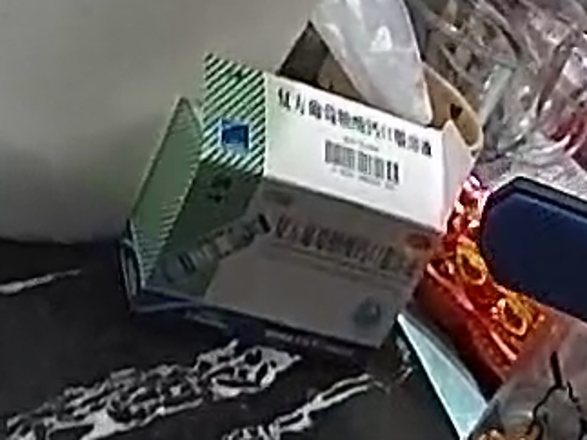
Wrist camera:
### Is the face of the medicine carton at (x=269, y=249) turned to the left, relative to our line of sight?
Nope

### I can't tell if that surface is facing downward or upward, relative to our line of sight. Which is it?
Down

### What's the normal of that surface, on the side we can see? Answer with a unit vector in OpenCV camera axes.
x=0.27, y=0.62, z=-0.74

